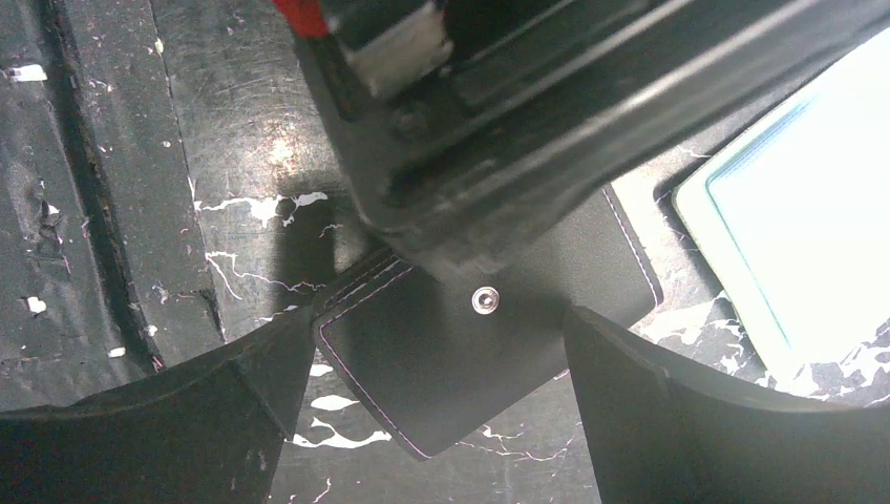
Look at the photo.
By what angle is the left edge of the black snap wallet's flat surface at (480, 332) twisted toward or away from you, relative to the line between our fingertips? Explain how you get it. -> Normal (right, down, forward): (0.14, 0.23, -0.96)
Line between the fingertips: (1.00, -0.01, 0.01)
Result: Toward me by 8 degrees
